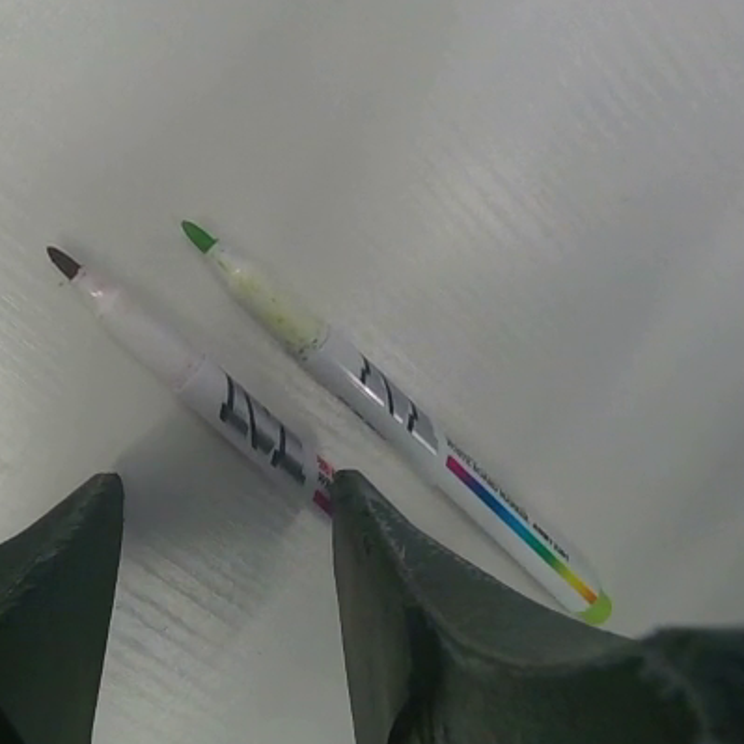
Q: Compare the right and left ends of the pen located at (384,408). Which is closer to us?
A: the left end
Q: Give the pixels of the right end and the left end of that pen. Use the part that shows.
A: (609,615) and (182,224)
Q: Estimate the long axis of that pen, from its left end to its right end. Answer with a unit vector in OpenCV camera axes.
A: (0.68, 0.64, 0.36)
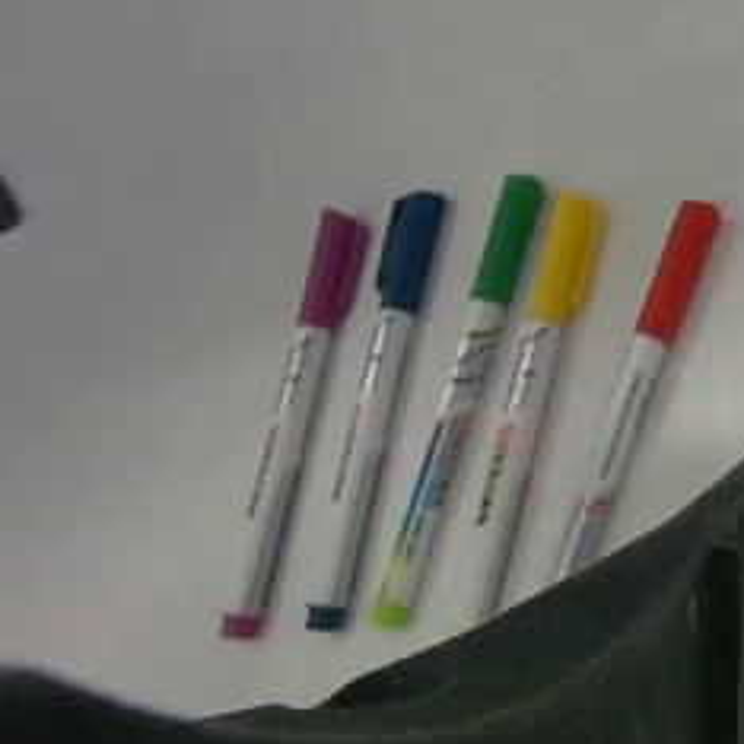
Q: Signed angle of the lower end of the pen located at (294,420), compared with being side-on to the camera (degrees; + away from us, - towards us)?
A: -7
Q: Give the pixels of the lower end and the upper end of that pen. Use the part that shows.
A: (240,638) and (345,213)
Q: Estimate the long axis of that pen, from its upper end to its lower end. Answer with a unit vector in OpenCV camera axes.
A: (-0.20, 0.97, -0.16)
